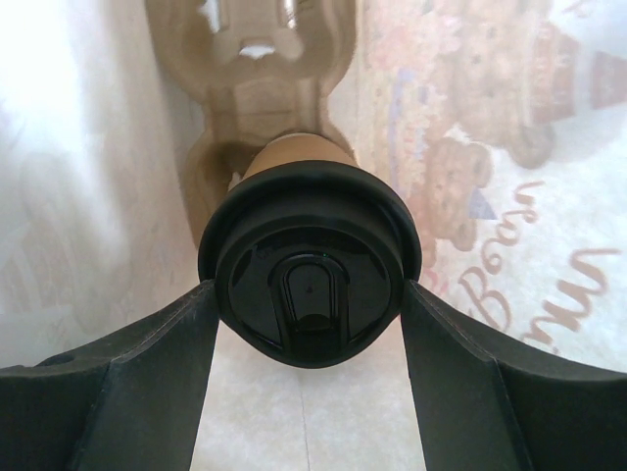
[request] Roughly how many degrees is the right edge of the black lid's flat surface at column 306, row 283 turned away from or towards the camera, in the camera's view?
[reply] 0 degrees
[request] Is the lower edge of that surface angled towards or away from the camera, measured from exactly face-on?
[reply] away from the camera
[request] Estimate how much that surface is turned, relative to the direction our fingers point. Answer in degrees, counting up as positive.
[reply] 22
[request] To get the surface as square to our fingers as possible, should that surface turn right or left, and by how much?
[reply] turn it 1 degree left
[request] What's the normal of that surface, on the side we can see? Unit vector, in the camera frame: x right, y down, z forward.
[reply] [0.01, 0.45, -0.89]
